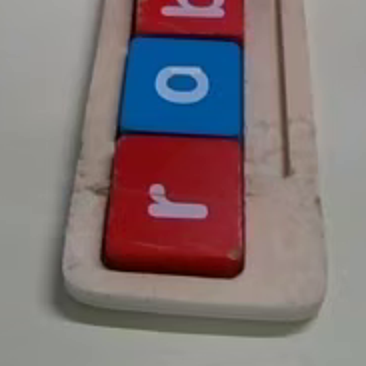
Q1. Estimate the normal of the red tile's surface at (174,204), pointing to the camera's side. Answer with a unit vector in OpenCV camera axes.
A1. (0.05, -0.49, -0.87)

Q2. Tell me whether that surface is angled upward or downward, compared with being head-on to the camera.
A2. up

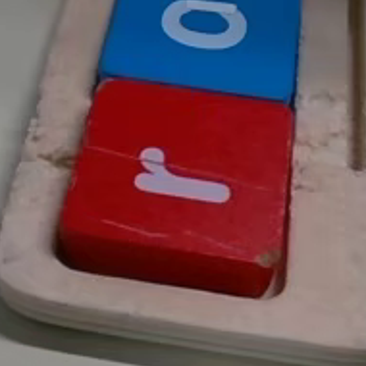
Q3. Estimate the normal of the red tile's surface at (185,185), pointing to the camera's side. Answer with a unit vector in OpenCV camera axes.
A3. (0.13, -0.63, -0.76)

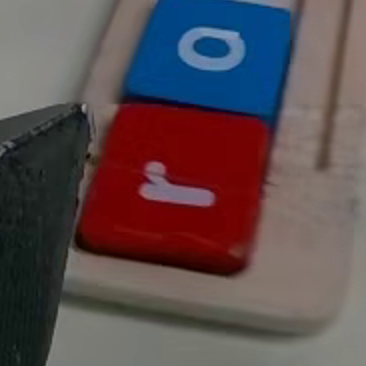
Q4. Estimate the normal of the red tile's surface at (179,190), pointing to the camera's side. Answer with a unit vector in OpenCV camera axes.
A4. (0.01, -0.52, -0.85)

